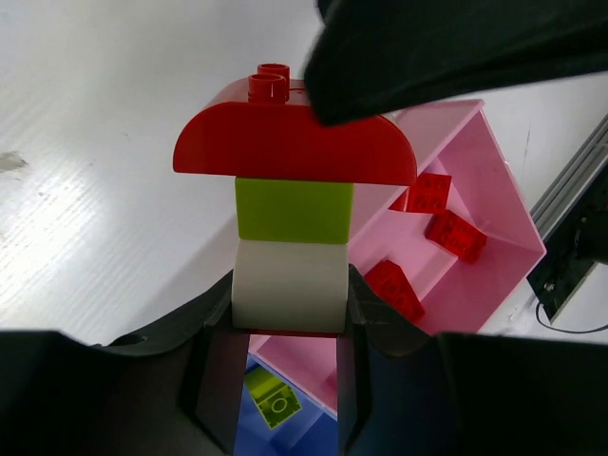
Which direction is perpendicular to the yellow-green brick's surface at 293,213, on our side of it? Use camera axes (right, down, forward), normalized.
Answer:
x=-0.02, y=0.51, z=-0.86
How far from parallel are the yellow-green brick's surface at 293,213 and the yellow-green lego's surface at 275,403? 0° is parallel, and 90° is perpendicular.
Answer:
31 degrees
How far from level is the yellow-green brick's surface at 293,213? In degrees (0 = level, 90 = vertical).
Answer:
30 degrees
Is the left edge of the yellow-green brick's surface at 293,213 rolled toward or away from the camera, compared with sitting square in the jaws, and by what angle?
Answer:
0 degrees
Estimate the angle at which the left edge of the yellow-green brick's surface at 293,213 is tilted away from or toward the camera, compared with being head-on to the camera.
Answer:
away by 3 degrees
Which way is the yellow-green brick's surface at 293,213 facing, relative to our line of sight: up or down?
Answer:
down
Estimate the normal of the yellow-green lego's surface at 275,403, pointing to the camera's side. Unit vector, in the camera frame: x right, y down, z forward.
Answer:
x=0.38, y=0.14, z=-0.92
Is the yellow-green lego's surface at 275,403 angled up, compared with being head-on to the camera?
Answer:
no
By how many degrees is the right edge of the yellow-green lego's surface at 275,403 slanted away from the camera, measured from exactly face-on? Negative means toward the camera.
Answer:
22
